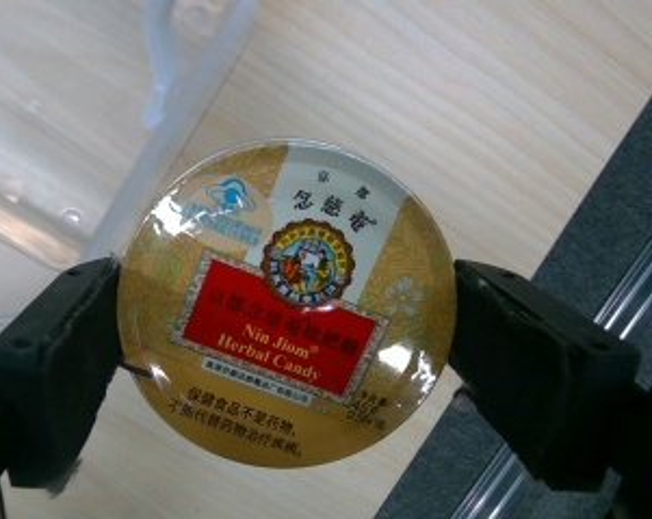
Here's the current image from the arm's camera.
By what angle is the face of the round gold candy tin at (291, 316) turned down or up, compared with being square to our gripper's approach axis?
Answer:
9° up.
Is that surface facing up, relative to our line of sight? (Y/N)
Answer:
N
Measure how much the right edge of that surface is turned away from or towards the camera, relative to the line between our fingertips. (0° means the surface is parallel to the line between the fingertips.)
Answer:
1° away from the camera.
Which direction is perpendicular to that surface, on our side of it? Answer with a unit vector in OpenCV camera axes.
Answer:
x=0.19, y=0.16, z=-0.97
